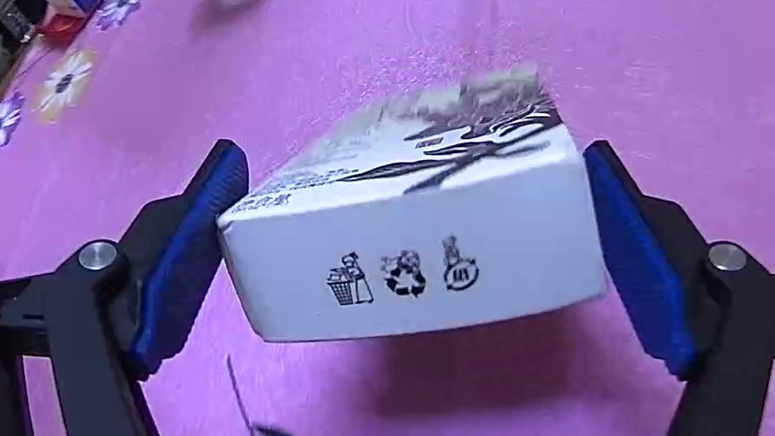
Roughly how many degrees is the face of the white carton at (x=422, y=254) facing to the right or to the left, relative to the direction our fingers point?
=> 4 degrees to the left.
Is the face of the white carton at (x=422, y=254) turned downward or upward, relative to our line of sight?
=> Downward.
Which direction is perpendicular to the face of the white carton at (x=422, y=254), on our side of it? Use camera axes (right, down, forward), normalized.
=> [-0.12, 0.31, -0.94]
